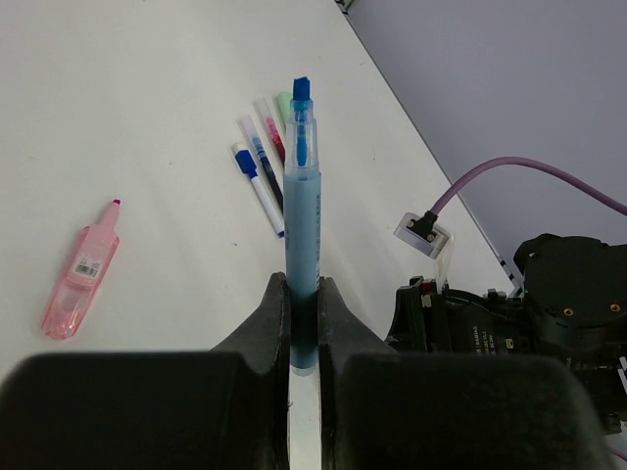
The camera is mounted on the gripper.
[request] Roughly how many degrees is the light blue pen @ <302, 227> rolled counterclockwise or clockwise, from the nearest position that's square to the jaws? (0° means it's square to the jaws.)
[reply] 0°
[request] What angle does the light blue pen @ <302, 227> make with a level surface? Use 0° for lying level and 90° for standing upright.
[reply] 43°
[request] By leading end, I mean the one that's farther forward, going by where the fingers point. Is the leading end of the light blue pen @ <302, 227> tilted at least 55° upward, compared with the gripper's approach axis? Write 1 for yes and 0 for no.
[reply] 1
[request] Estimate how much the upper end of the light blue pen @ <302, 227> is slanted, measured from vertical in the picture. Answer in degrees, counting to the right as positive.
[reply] 0
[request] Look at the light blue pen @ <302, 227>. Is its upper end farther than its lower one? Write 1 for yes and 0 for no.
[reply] 0
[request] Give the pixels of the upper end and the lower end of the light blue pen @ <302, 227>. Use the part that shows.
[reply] <302, 77> and <303, 374>
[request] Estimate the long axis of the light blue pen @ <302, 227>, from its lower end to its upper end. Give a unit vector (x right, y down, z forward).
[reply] x=0.01, y=-0.91, z=-0.41
